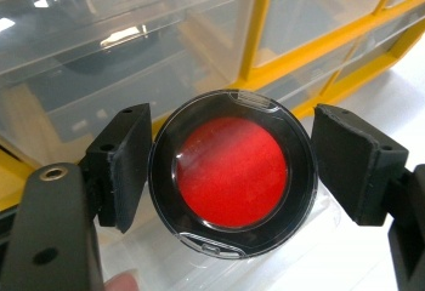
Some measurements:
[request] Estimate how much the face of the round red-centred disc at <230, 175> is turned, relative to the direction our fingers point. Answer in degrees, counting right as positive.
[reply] 1
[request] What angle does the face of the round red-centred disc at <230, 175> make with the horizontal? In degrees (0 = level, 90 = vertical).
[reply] 17°
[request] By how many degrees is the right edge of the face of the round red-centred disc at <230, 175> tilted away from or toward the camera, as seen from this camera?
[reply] 4° away
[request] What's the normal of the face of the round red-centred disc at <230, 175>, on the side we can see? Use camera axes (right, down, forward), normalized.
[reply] (0.01, -0.19, -0.98)
